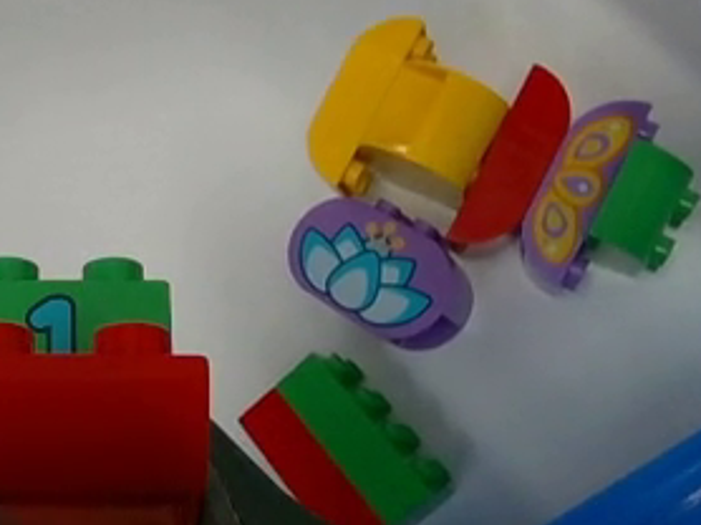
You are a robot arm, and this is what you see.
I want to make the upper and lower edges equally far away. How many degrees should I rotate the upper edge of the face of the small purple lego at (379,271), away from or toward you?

Turn it 13° toward me.

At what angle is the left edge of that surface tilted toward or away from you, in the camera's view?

17° away.

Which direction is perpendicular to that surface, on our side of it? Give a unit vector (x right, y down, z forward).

[-0.32, -0.22, -0.92]

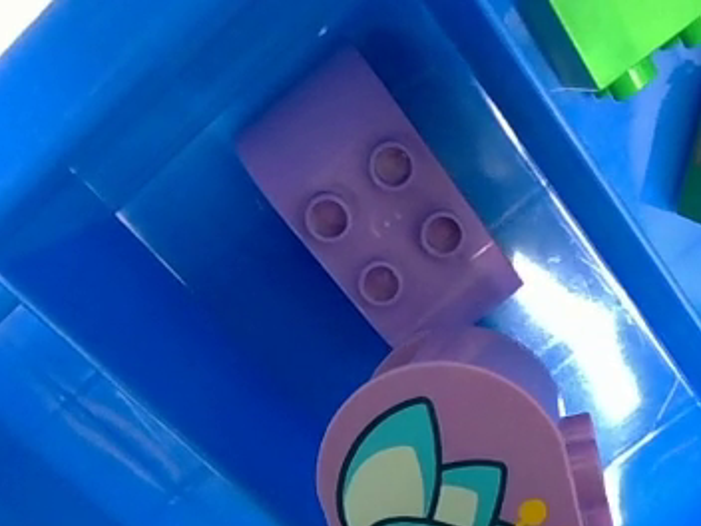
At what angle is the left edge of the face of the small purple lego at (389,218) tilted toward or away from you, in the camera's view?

3° away.

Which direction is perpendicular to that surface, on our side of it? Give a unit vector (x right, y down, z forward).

[-0.10, 0.13, -0.99]

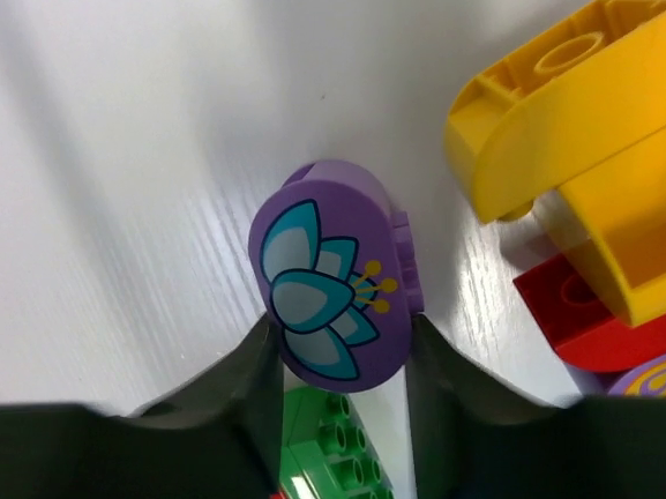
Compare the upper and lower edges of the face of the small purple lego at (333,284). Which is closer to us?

Upper.

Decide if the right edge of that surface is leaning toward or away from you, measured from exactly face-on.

Toward.

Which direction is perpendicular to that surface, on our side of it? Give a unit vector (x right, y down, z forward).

[-0.15, 0.31, -0.94]

